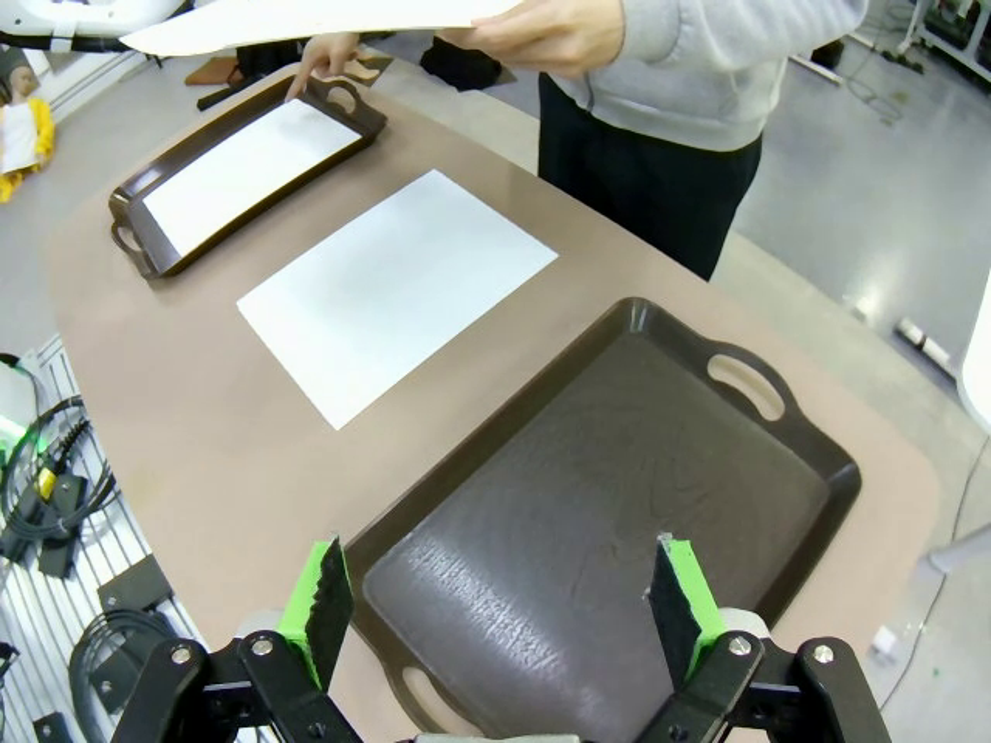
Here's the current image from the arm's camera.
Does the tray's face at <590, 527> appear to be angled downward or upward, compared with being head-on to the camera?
up

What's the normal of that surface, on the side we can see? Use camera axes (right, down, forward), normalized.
x=-0.06, y=-0.50, z=-0.86

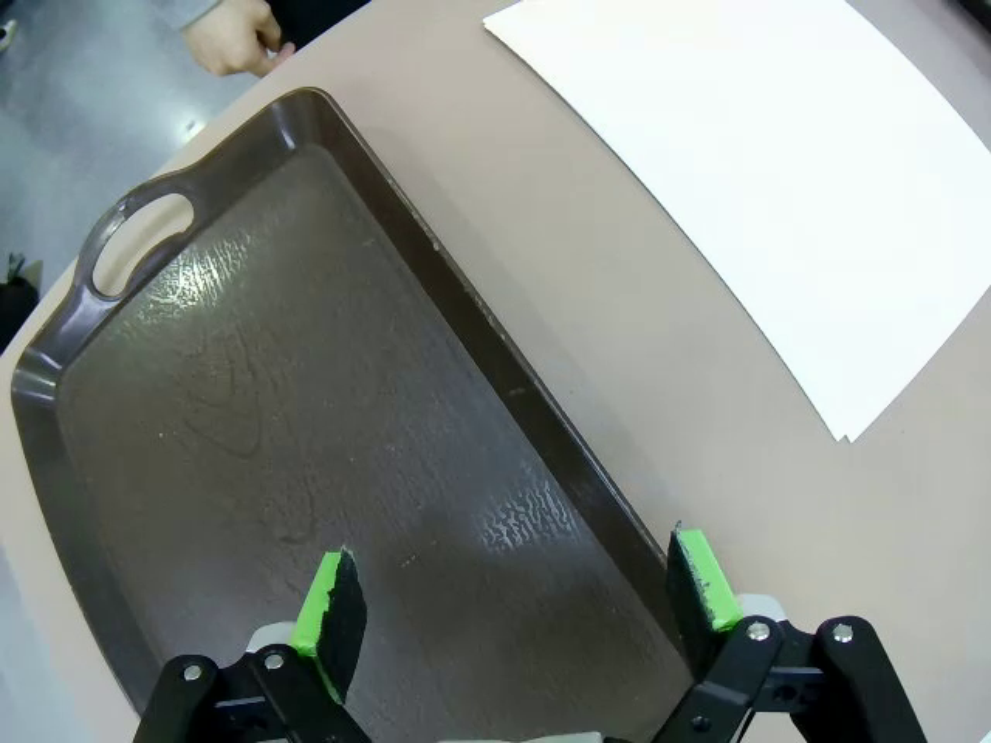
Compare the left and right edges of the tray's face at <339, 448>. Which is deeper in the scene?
left

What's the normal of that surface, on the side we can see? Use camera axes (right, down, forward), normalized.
x=-0.14, y=-0.16, z=-0.98

